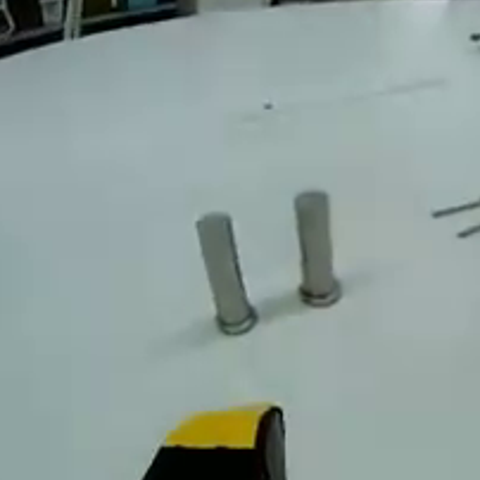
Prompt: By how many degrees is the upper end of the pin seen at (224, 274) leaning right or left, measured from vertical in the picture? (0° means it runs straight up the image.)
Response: 13° left

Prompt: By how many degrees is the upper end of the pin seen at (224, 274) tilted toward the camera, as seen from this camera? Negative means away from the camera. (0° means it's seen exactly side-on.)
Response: 36

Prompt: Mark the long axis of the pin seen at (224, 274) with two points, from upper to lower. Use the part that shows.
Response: (211, 213) and (240, 334)

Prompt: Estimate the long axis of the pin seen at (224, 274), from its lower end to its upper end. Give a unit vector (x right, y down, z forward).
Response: x=-0.15, y=-0.83, z=-0.54

